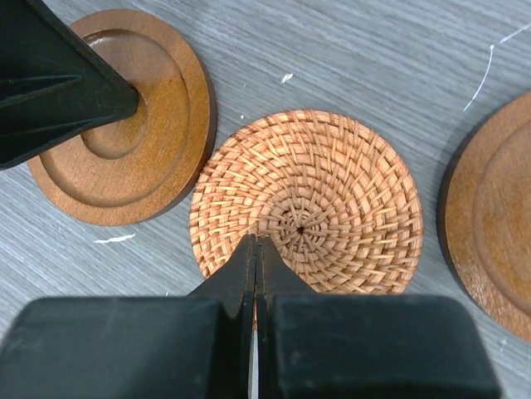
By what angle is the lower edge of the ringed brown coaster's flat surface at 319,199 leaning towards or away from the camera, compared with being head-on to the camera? 1 degree towards the camera
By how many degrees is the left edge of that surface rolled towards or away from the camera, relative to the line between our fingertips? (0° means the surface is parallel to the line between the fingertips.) 11 degrees away from the camera
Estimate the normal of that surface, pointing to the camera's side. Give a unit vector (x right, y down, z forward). x=-0.18, y=-0.02, z=-0.98
